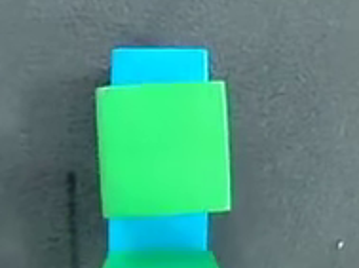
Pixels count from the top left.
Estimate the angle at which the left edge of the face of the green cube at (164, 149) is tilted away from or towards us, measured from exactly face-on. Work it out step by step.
Normal (right, down, forward): (0.09, -0.01, -1.00)
Result: Towards us by 3 degrees
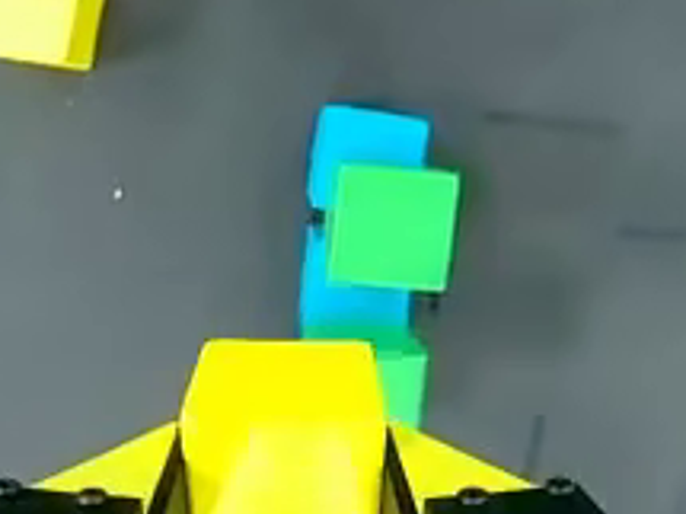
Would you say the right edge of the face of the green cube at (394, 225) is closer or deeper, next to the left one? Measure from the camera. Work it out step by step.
Normal (right, down, forward): (0.09, 0.21, -0.97)
Result: Deeper
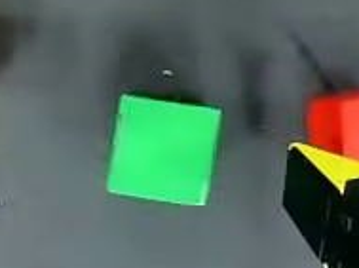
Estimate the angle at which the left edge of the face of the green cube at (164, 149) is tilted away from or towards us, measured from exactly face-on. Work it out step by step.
Normal (right, down, forward): (0.05, 0.10, -0.99)
Result: Towards us by 1 degree
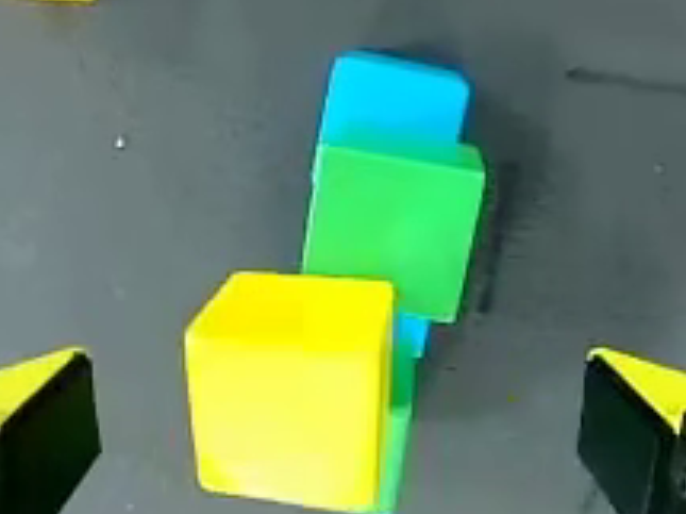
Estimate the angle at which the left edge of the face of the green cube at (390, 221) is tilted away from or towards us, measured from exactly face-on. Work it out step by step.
Normal (right, down, forward): (-0.16, 0.32, -0.93)
Result: Away from us by 5 degrees
